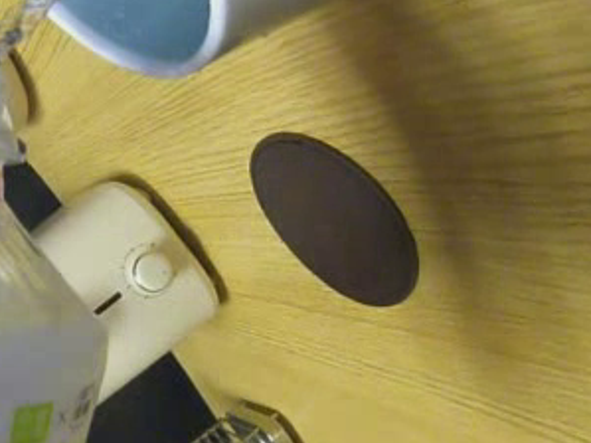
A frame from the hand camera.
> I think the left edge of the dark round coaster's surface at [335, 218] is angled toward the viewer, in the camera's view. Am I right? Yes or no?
No
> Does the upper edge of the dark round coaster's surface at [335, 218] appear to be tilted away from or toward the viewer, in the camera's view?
Toward the viewer
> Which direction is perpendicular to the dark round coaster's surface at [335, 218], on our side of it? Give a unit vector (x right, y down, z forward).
(-0.57, 0.55, -0.61)
